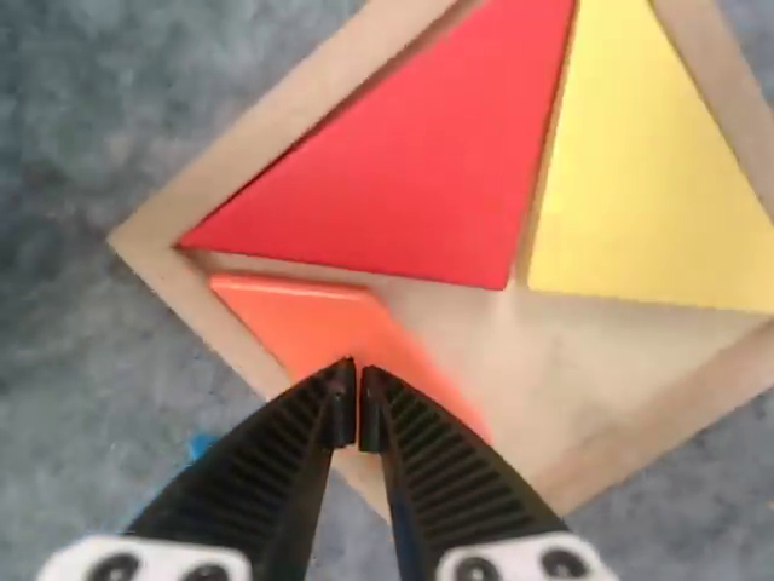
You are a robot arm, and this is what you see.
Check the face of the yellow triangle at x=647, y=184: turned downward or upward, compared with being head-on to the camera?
downward
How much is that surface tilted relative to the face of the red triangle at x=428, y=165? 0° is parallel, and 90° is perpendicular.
1°
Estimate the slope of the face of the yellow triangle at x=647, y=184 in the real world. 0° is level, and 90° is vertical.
1°
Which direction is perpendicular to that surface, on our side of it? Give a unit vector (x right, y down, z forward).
[0.06, 0.31, -0.95]
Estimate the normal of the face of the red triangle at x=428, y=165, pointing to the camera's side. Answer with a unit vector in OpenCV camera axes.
[0.06, 0.33, -0.94]
